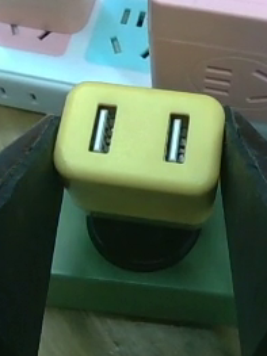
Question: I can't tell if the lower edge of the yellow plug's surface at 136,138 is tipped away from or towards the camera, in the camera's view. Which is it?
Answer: Towards the camera

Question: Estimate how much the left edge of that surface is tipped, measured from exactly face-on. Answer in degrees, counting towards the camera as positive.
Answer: -3

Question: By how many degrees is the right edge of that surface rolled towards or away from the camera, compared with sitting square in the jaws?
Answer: 1° away from the camera

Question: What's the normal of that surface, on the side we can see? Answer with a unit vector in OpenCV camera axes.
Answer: [-0.05, -0.24, -0.97]

